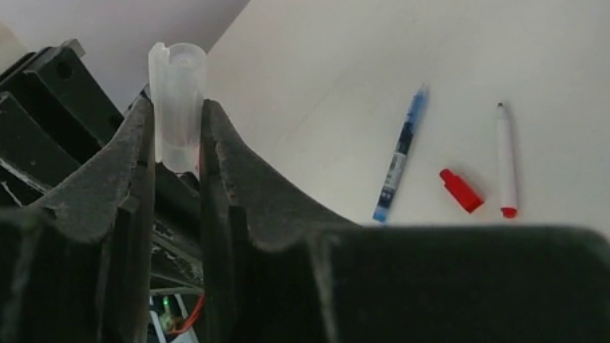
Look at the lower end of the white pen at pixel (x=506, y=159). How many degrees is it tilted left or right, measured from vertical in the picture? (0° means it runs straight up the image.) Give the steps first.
Ends: lower (x=510, y=218); upper (x=502, y=103)
Result: right by 4 degrees

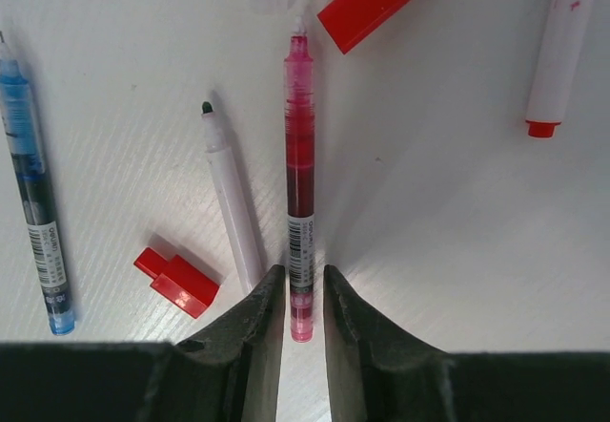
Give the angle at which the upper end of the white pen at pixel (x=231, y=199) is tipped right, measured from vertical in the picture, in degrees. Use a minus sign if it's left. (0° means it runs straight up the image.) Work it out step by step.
Ends: upper (x=206, y=101); lower (x=256, y=291)
Result: -15

